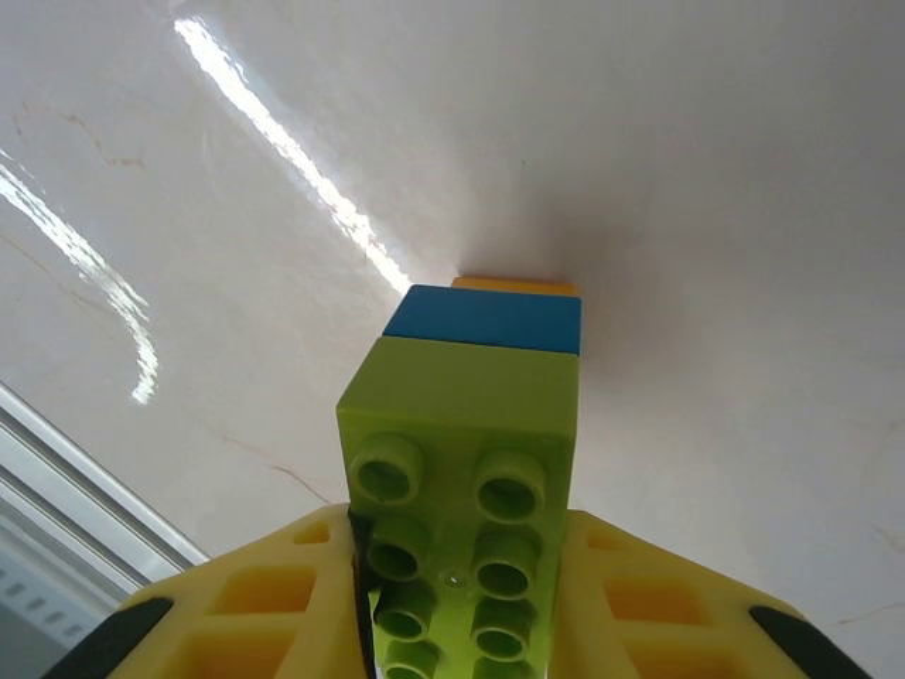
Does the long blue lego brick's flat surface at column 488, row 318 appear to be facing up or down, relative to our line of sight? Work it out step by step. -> Normal (right, down, forward): (0.02, -0.88, -0.48)
Result: Up.
